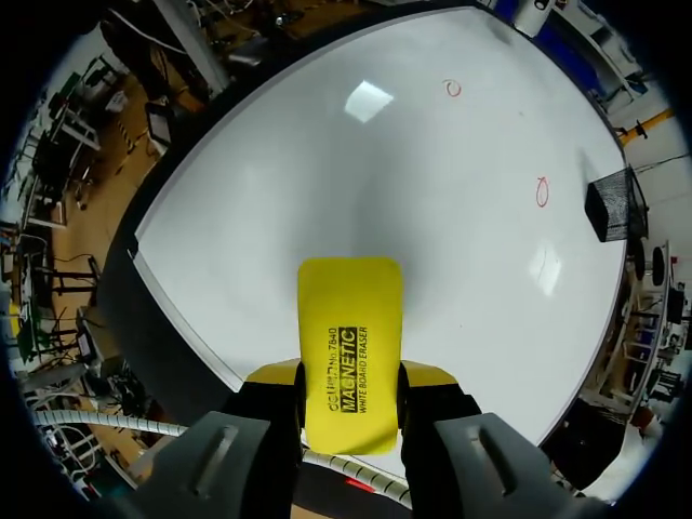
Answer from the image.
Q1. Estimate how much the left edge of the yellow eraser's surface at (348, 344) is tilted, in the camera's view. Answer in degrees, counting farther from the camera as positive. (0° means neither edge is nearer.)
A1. 2

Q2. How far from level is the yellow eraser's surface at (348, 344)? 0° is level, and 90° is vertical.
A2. 8 deg.

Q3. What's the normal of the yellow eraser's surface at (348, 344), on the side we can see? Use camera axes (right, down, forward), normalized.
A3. x=-0.05, y=-0.21, z=-0.98

